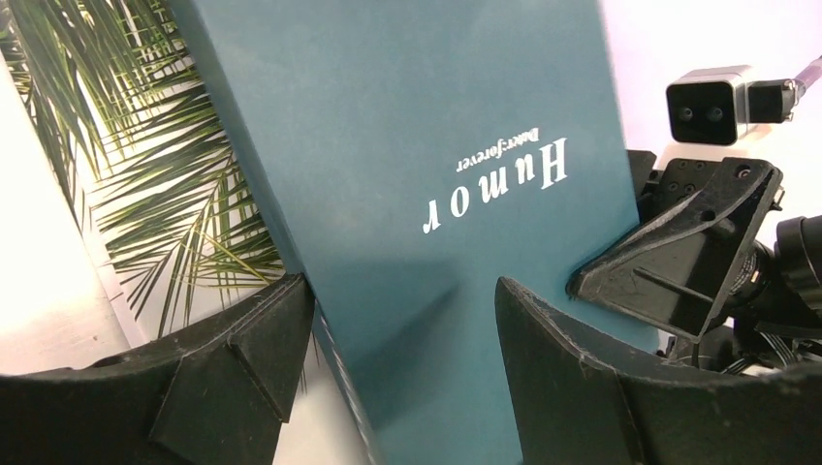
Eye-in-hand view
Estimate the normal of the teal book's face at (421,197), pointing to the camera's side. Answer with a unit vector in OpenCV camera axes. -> x=0.49, y=0.08, z=-0.87
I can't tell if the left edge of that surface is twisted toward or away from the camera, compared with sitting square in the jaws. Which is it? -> toward
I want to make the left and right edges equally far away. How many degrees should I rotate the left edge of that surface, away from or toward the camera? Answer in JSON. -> {"turn": "away", "degrees": 31}
